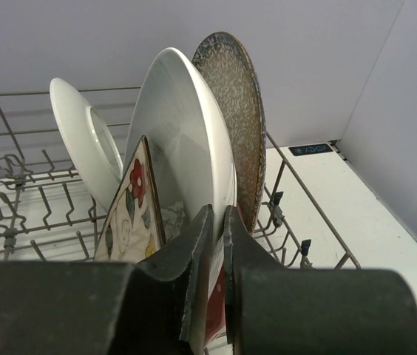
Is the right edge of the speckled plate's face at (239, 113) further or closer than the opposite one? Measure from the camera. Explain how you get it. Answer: Normal (right, down, forward): [-0.95, 0.04, -0.31]
Result: closer
